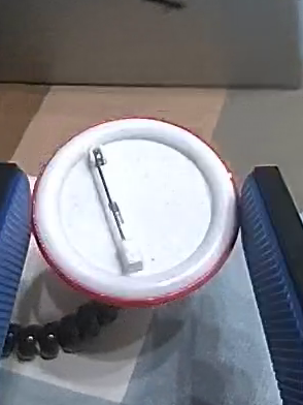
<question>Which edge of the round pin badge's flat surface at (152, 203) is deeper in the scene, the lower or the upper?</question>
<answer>The upper edge.</answer>
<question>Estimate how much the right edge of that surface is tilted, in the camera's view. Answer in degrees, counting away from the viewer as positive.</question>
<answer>-1</answer>
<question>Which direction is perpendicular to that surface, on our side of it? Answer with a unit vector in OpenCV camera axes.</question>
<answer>x=-0.01, y=-0.34, z=-0.94</answer>
